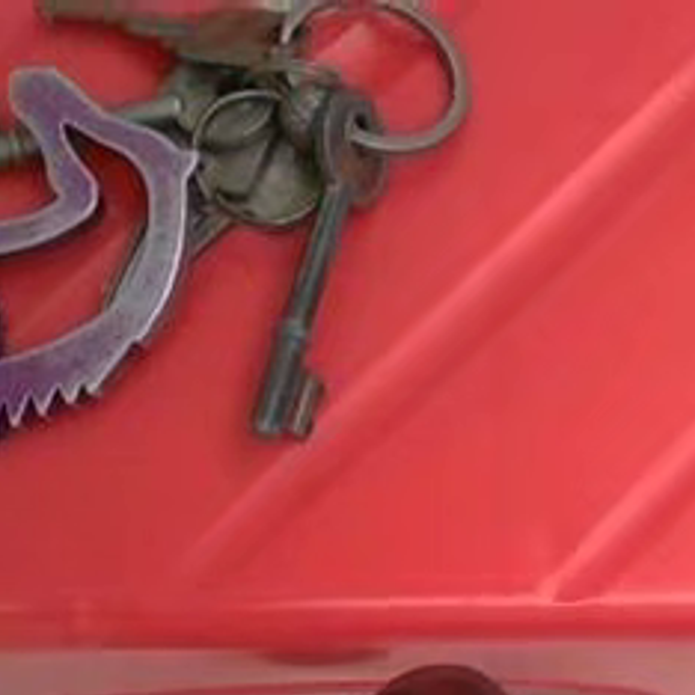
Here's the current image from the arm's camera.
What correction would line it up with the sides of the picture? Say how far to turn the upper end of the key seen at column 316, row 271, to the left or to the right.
turn it 16 degrees to the left
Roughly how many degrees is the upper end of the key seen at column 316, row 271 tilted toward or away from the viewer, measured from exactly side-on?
25 degrees away from the viewer
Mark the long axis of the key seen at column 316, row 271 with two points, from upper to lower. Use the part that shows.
column 366, row 95 and column 269, row 436
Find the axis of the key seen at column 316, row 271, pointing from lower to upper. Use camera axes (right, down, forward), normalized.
(0.27, -0.89, 0.37)
